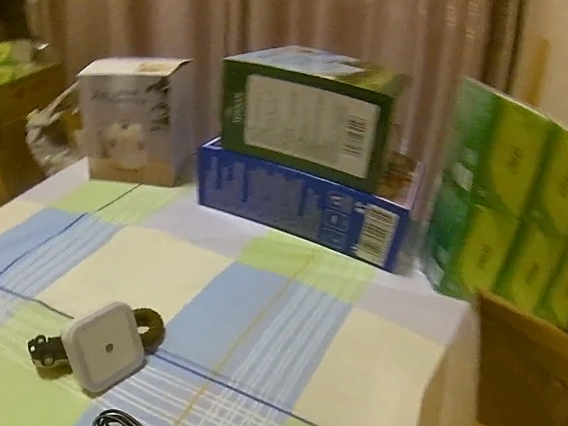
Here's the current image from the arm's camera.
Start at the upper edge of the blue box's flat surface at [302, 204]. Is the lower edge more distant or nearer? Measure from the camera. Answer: More distant.
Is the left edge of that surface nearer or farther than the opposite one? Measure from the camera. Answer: Farther.
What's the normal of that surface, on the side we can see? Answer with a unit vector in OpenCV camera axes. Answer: (-0.34, 0.35, -0.87)
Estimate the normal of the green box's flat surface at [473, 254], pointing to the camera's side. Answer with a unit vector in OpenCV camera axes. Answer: (0.00, 0.42, -0.91)
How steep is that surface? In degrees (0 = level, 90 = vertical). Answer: 88°.
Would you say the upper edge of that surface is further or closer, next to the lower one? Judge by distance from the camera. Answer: Closer.
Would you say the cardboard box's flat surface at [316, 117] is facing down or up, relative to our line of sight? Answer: Down.
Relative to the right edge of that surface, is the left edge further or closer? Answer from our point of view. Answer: Further.
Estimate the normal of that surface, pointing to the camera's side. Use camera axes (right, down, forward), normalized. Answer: (-0.35, 0.39, -0.85)
